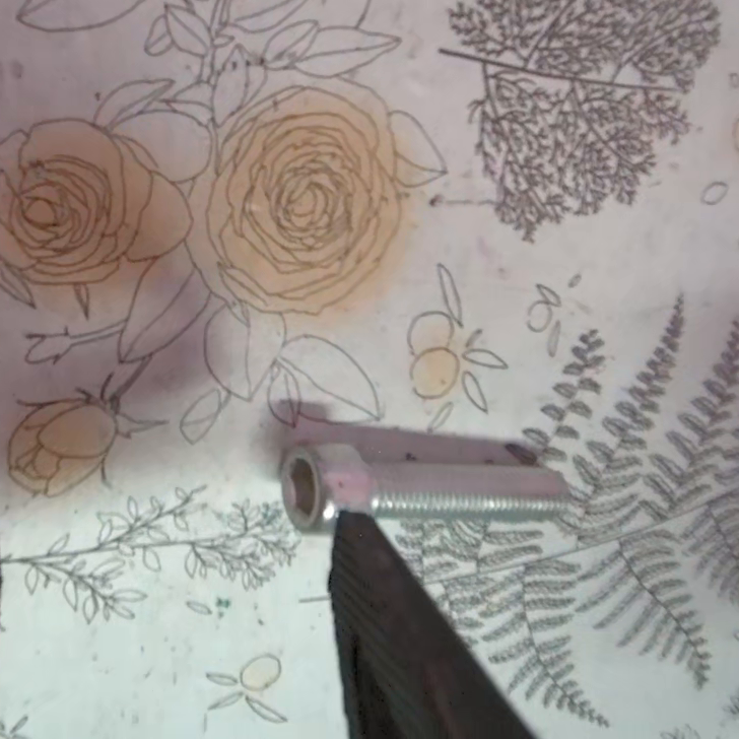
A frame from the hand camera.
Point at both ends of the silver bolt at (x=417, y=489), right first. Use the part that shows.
(x=570, y=497) and (x=280, y=483)

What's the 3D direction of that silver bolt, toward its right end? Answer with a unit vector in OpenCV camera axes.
[0.71, 0.07, 0.70]

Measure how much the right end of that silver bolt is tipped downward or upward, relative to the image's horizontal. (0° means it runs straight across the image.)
3 degrees down

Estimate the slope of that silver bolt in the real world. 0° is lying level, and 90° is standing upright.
10 degrees

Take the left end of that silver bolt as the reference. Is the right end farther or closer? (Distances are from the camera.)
Farther

